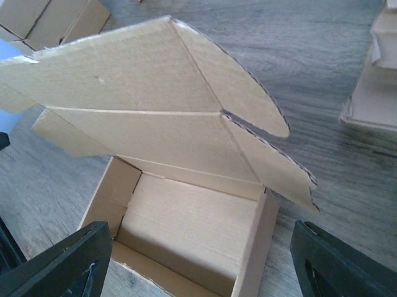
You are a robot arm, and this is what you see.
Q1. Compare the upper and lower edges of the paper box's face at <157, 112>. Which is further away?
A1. The lower edge.

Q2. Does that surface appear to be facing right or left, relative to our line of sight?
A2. Left.

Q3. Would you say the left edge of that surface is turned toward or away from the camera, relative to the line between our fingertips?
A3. Away from the camera.

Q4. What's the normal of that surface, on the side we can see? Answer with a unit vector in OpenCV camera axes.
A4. [-0.35, 0.87, -0.35]

